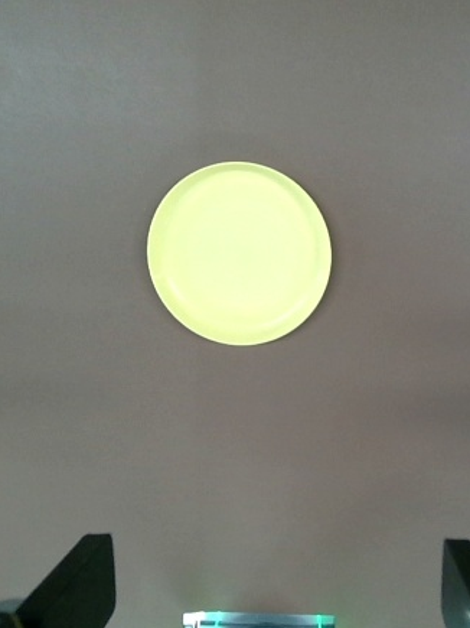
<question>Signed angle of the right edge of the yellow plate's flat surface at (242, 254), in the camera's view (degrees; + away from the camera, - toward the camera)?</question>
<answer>-5</answer>
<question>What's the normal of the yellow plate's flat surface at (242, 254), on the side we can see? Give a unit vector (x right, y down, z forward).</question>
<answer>(-0.10, 0.23, -0.97)</answer>
